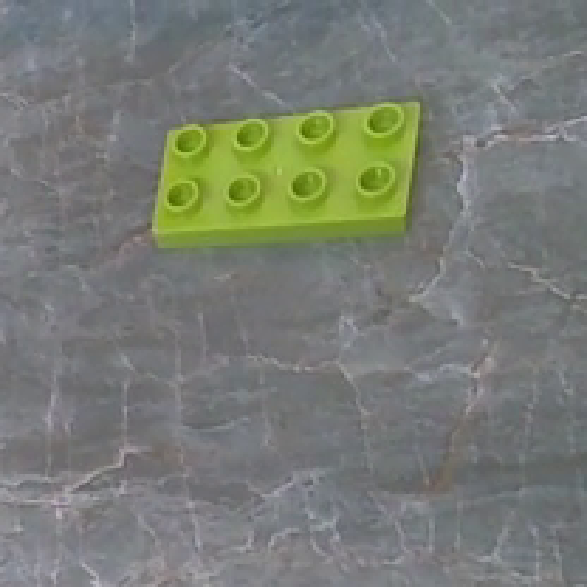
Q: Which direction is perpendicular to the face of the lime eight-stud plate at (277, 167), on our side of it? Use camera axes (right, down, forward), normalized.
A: (-0.12, -0.46, -0.88)
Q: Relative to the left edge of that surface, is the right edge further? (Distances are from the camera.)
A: no
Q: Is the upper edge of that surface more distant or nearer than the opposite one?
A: more distant
